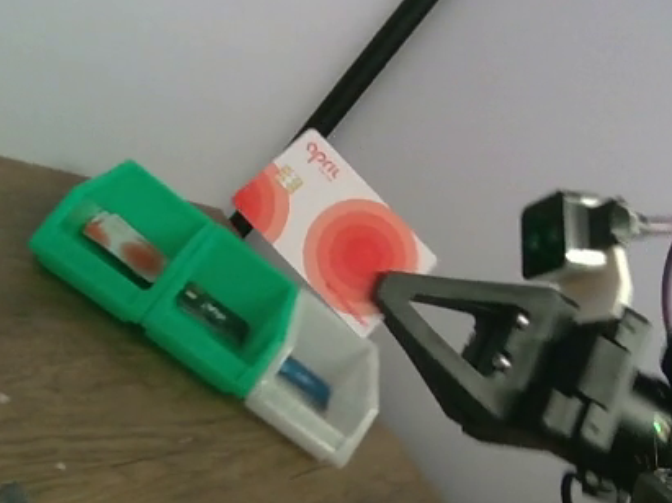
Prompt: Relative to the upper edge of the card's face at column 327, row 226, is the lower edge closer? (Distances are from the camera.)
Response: yes

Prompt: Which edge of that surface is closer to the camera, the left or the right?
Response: left

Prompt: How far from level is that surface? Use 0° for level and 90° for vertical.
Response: 54°

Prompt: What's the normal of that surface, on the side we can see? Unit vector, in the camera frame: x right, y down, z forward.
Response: x=0.20, y=-0.27, z=-0.94

